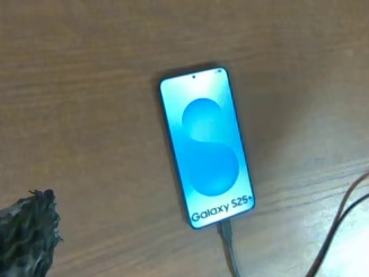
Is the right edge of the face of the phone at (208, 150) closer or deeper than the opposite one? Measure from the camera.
deeper

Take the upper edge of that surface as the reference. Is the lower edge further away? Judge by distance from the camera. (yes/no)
yes

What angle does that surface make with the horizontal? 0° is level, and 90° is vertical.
1°

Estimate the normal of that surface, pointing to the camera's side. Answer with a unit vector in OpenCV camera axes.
[0.23, 0.11, -0.97]

